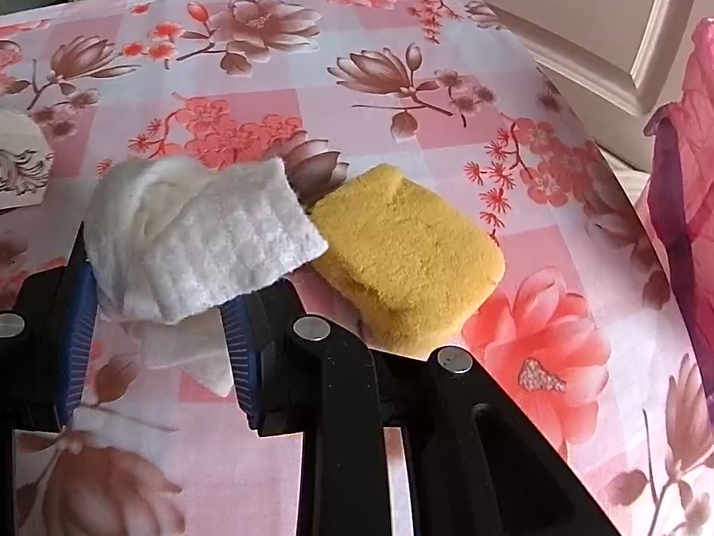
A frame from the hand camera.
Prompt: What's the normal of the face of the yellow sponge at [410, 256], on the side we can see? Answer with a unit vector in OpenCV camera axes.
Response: [0.15, -0.51, -0.85]

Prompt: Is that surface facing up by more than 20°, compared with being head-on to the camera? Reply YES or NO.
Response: YES

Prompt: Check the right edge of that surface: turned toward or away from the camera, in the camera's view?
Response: Away.

